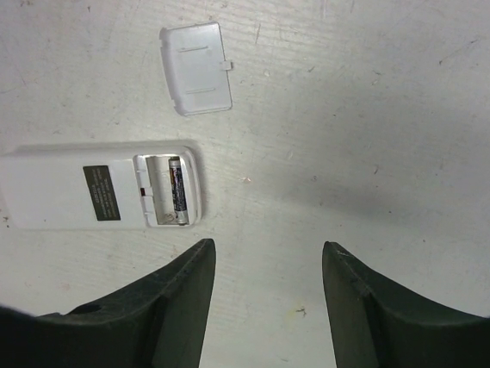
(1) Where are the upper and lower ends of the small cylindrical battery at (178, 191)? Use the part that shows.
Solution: (174, 157) and (183, 224)
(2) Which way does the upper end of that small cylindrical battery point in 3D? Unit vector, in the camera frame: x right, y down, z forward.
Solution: [-0.06, -0.96, -0.27]
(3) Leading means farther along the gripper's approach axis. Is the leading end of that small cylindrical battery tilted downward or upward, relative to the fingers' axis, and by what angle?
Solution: 60 deg up.
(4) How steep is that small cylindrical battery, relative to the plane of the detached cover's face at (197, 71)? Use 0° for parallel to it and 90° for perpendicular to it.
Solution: 1 deg.
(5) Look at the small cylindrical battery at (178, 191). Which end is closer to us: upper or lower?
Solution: Upper.
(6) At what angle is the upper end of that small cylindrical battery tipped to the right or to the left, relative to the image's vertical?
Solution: 8 deg left.
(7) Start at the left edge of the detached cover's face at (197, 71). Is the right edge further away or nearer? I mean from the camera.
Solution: Nearer.
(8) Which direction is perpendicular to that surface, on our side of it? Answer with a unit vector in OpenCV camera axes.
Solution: [-0.19, 0.29, -0.94]
